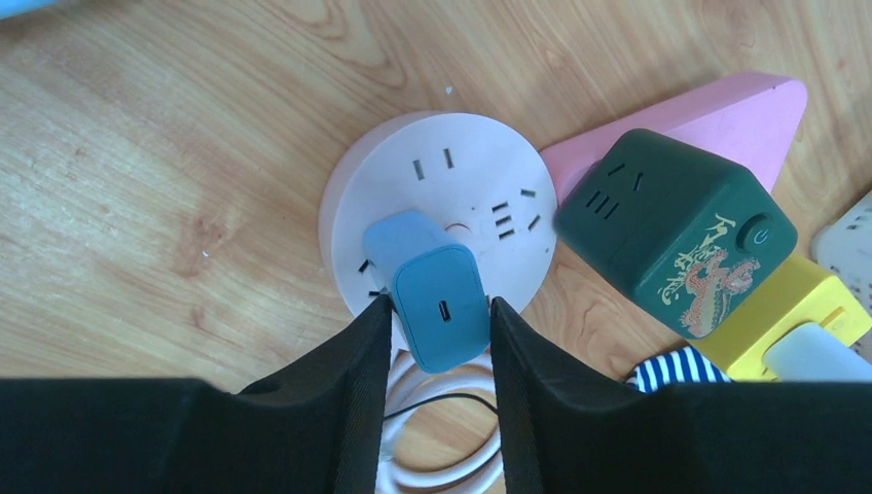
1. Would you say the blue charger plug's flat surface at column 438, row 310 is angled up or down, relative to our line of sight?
Down
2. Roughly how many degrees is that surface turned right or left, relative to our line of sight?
Right by 16 deg
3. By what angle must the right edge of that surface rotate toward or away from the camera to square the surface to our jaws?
Turn it toward the camera by 16 deg
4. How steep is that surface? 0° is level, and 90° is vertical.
9 deg
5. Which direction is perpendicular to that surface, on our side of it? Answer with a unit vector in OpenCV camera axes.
x=0.25, y=0.21, z=-0.95
